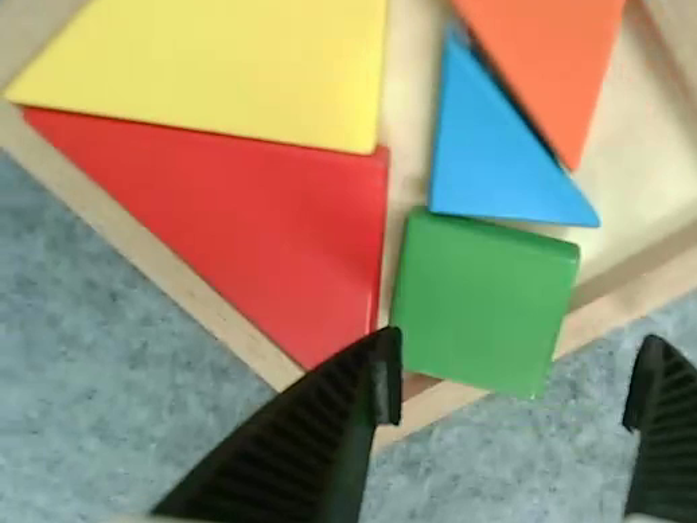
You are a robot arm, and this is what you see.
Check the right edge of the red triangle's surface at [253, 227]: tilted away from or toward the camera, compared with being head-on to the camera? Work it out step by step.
Normal (right, down, forward): [-0.18, 0.54, -0.82]
Result: Toward
